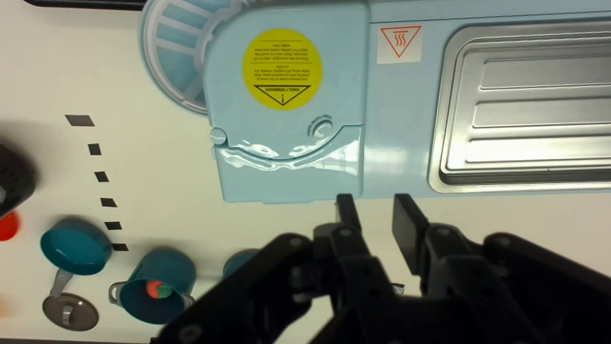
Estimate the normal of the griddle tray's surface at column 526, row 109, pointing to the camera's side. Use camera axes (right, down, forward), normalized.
[0.01, 0.51, -0.86]
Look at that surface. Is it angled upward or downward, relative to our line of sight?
downward
